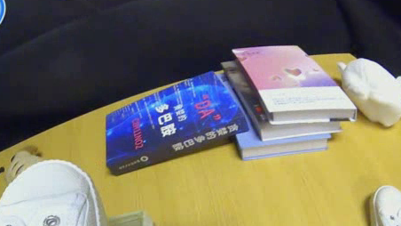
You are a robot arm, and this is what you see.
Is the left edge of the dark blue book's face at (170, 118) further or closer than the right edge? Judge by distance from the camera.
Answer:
further
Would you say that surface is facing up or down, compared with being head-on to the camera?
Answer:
up
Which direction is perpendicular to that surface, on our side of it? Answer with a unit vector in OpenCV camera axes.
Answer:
x=-0.34, y=-0.70, z=-0.63
